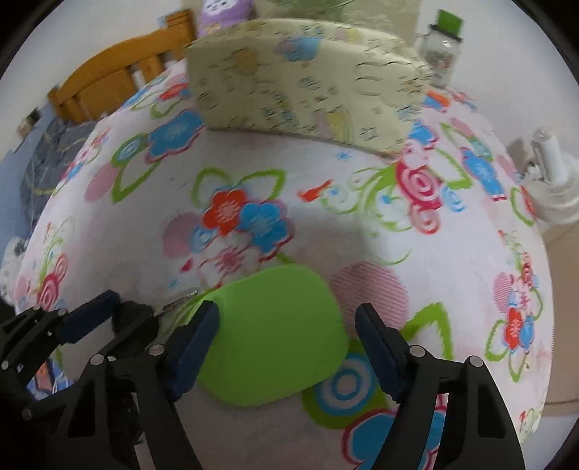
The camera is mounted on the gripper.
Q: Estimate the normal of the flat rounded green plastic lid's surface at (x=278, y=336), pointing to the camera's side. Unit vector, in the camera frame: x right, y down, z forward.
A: [0.01, -0.42, -0.91]
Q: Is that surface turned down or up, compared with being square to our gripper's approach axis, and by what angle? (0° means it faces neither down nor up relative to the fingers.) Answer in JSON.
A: {"direction": "up", "degrees": 36}
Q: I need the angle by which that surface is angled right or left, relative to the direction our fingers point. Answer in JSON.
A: {"direction": "none", "degrees": 0}
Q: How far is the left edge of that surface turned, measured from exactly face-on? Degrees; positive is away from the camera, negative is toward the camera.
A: 3
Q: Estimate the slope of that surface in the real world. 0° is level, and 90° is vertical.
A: 3°
